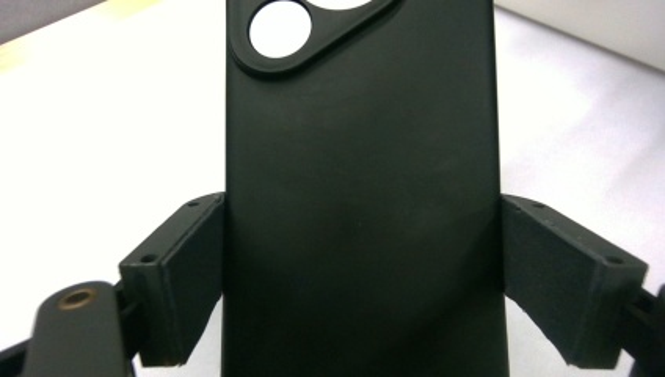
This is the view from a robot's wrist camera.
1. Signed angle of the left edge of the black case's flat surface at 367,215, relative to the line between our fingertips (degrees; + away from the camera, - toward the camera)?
2
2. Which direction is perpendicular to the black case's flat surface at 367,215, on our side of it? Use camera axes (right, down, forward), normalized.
[-0.03, 0.00, -1.00]
